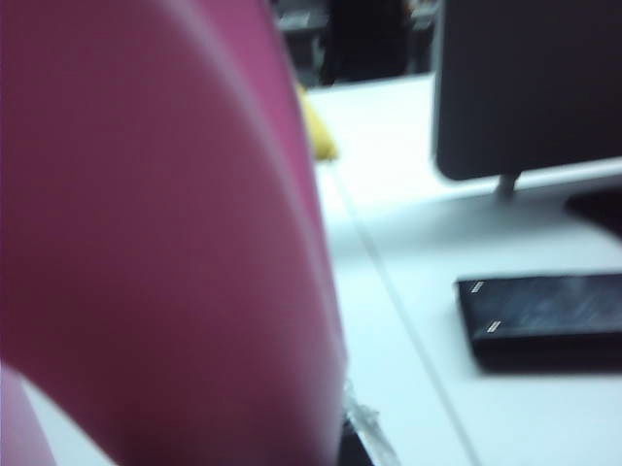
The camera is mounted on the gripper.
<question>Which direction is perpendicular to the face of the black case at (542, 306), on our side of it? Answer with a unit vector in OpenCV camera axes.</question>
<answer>x=-0.12, y=-0.86, z=-0.50</answer>
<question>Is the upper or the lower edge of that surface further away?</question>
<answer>The upper edge</answer>
